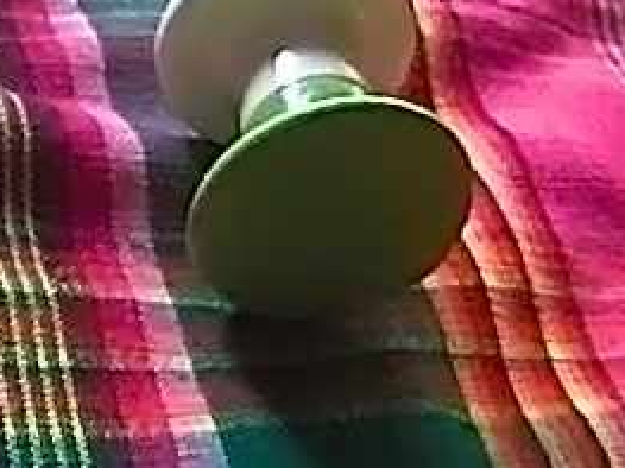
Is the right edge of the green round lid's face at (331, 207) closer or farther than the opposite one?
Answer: Farther.
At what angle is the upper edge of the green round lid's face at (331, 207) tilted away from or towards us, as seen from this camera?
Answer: 46 degrees towards us.
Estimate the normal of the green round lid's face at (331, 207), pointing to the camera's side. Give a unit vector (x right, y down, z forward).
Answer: (0.19, 0.71, -0.67)
